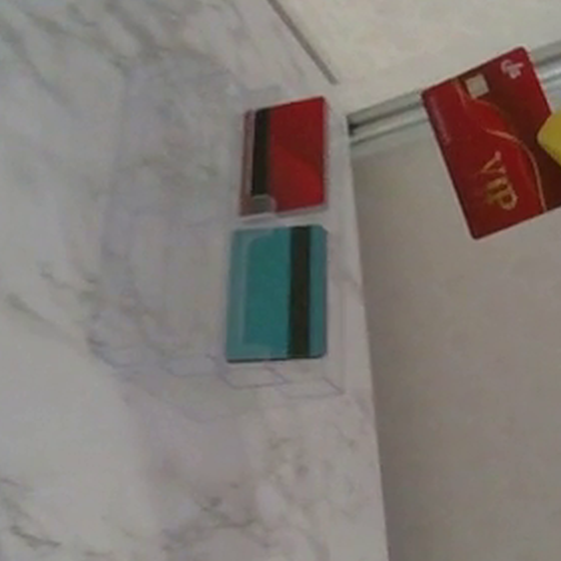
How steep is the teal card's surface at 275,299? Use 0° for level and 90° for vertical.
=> 75 degrees.
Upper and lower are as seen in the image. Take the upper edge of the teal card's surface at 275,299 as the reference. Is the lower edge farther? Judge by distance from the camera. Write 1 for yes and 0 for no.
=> 0
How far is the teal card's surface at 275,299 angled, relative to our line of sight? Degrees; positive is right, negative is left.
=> -15
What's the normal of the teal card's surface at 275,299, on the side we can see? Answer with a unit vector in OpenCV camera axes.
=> (-0.22, -0.51, -0.83)
